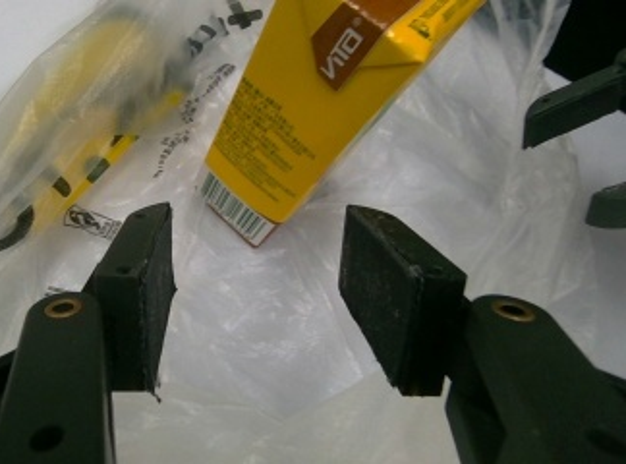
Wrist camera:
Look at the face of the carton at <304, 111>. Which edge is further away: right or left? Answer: the left edge
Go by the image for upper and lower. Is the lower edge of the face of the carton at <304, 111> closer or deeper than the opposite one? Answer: deeper
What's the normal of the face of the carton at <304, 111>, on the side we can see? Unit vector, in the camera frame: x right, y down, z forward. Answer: x=-0.47, y=0.59, z=-0.65
